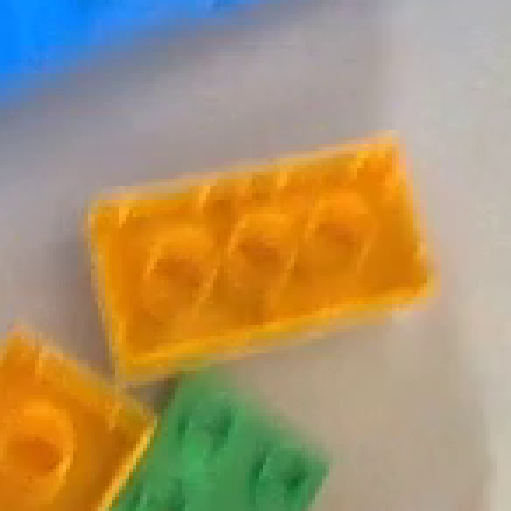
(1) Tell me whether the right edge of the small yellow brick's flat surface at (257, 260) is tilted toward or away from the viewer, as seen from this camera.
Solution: Away from the viewer
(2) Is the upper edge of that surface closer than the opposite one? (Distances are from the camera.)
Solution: Nope
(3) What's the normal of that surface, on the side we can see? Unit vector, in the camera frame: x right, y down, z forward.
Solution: [0.24, -0.21, -0.95]
